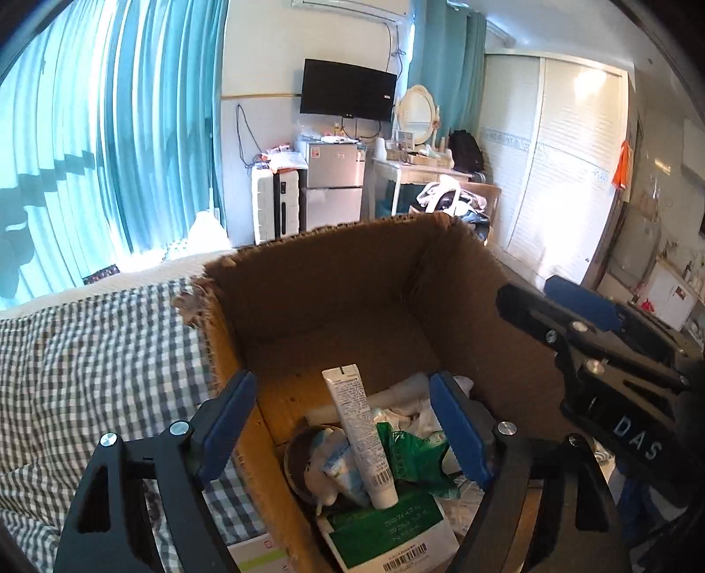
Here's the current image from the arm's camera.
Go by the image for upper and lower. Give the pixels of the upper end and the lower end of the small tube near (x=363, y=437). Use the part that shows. (x=338, y=366) and (x=389, y=507)
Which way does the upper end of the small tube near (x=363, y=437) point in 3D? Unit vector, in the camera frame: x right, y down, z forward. (-0.33, -0.84, 0.43)
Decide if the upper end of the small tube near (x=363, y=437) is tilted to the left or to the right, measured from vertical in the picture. left
